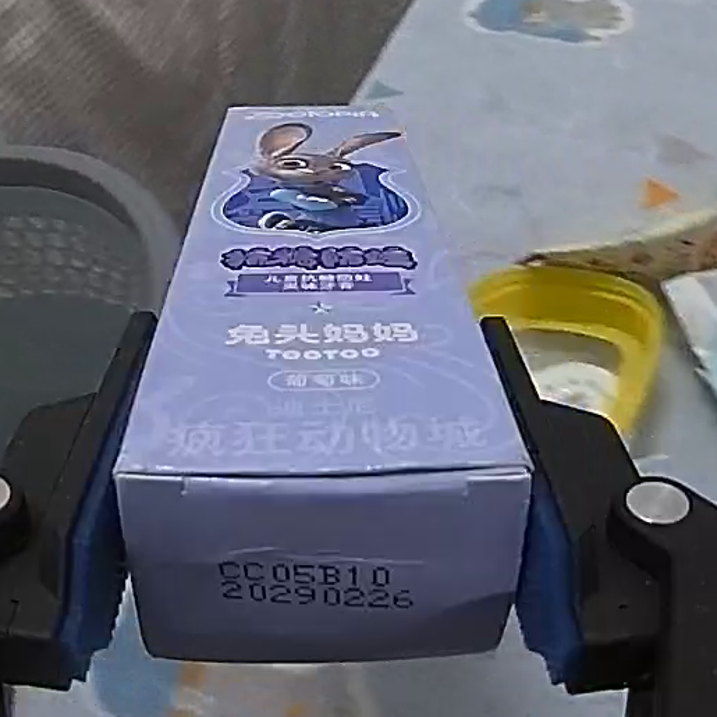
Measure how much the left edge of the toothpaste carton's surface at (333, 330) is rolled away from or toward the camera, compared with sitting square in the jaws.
1° away.
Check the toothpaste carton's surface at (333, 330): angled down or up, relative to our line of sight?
Up.
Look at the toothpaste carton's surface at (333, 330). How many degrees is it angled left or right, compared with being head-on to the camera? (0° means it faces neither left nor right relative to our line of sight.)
1° left.
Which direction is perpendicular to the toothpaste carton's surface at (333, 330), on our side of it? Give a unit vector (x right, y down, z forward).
[0.01, -0.82, -0.57]
